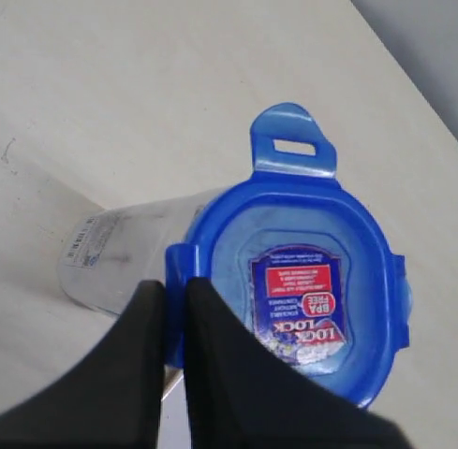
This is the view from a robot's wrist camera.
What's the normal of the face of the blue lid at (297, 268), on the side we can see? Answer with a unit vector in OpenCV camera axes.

x=0.57, y=-0.04, z=-0.82

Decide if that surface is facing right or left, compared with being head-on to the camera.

right

